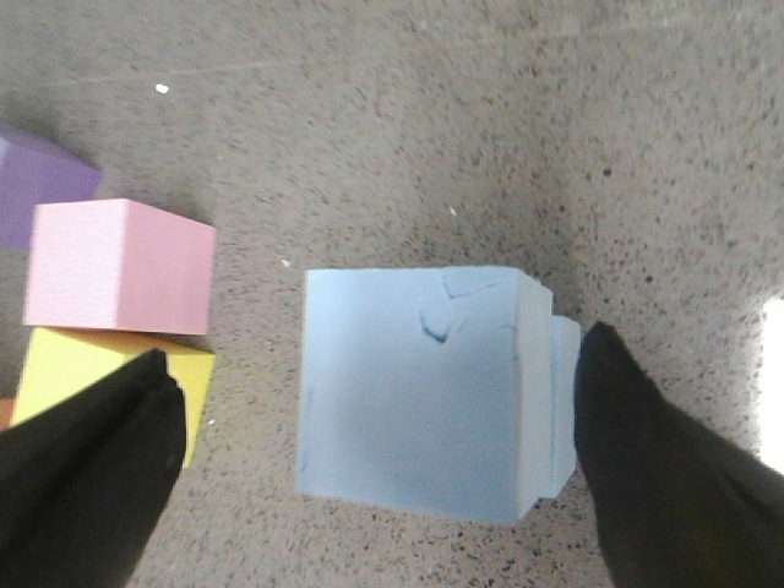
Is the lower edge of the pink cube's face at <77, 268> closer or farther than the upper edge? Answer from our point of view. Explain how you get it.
Normal (right, down, forward): x=-0.39, y=-0.10, z=-0.91
Result: Closer.
